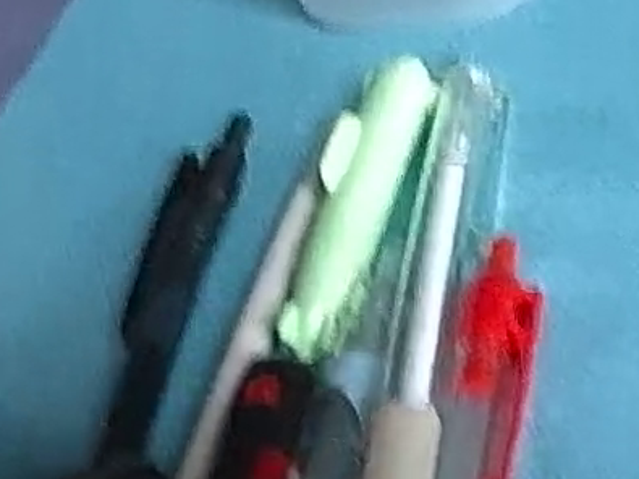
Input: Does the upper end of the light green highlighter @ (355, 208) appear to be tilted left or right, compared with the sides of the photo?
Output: Right
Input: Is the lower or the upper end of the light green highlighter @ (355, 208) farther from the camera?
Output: The upper end
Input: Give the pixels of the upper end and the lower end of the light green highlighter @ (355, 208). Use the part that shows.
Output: (414, 58) and (299, 360)
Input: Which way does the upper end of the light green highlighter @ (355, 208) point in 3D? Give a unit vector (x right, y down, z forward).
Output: x=0.32, y=-0.82, z=0.48
